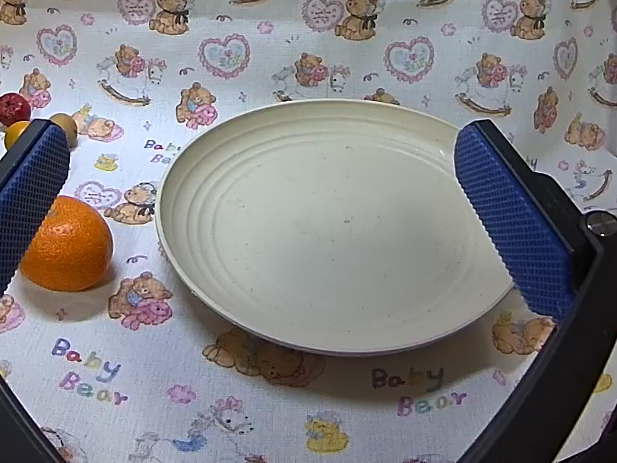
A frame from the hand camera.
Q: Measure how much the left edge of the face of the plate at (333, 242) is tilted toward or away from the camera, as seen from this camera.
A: 6° toward the camera.
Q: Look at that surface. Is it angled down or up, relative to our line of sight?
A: Up.
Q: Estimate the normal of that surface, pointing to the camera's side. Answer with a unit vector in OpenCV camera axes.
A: [0.05, -0.67, -0.74]
